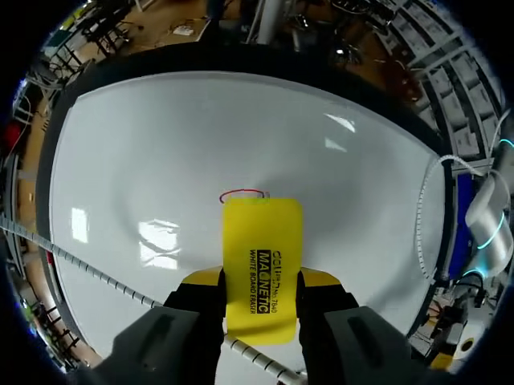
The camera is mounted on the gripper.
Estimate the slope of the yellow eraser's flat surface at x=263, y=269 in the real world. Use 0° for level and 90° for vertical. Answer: 9°
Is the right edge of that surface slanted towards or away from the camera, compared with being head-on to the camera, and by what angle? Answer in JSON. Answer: {"direction": "away", "degrees": 4}
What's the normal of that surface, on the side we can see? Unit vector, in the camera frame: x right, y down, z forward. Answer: [0.03, -0.18, -0.98]
